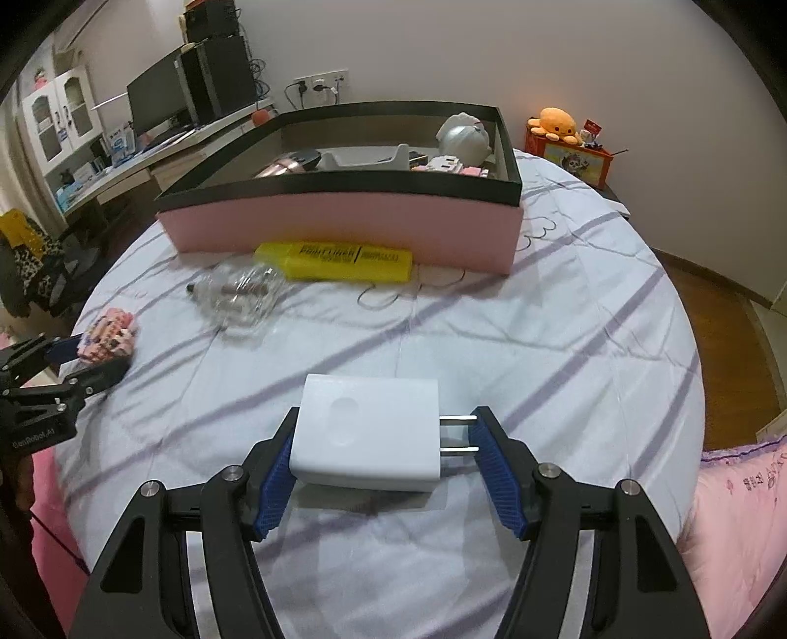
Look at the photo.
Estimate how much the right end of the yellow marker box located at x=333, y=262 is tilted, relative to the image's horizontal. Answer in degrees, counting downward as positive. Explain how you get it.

Ends: right x=412, y=270; left x=254, y=258
Result: 5

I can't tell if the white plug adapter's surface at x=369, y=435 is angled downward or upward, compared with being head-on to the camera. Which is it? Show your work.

Normal (right, down, forward): x=0.03, y=-0.66, z=-0.75
Result: up

